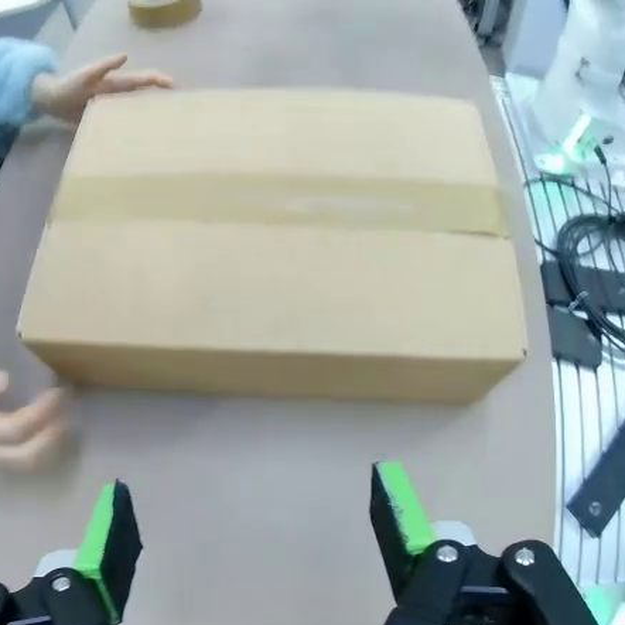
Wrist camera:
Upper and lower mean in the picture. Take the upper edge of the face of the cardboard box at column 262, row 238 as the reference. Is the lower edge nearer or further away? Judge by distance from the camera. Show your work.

Normal (right, down, forward): (0.06, -0.45, -0.89)
Result: Nearer

